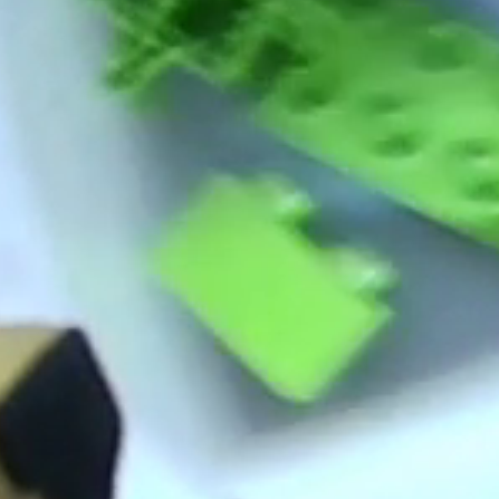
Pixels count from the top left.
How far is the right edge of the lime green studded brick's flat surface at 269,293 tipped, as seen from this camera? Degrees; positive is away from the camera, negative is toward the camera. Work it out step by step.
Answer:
Normal (right, down, forward): [-0.14, -0.06, -0.99]
Result: -7
